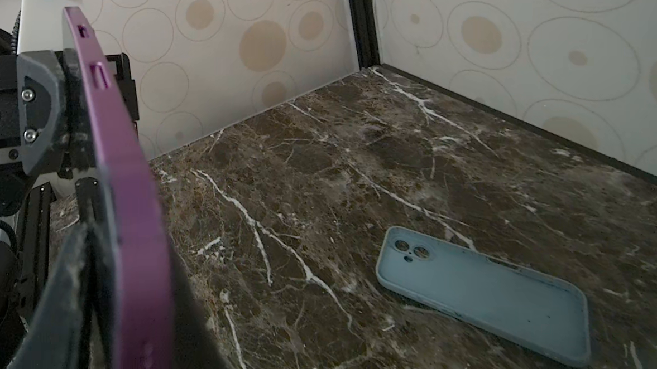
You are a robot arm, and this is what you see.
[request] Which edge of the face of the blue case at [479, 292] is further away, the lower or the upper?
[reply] upper
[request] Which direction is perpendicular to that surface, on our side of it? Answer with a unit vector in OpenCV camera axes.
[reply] (-0.08, -0.74, -0.67)
